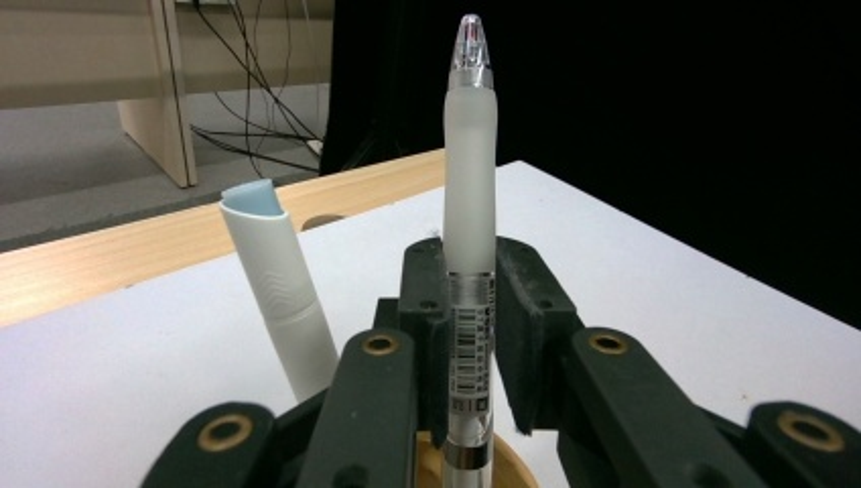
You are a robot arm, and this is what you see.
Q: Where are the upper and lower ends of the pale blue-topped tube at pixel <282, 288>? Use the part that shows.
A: <245, 184> and <320, 392>
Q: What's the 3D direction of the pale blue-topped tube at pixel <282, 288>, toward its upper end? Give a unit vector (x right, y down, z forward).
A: x=-0.20, y=-0.92, z=-0.35
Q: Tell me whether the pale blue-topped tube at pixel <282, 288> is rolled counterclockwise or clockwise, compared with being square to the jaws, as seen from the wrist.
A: CCW.
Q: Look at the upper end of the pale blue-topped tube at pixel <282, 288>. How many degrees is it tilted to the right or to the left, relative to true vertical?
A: Left by 17 degrees.
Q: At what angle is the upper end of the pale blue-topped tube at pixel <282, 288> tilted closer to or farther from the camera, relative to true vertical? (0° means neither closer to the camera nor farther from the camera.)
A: Farther by 19 degrees.
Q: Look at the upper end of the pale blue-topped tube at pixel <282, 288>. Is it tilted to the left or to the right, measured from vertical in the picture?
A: Left.
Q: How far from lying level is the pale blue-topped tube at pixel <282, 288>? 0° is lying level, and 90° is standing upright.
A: 65 degrees.
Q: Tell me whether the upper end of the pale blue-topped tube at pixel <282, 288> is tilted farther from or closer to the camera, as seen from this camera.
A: Closer.
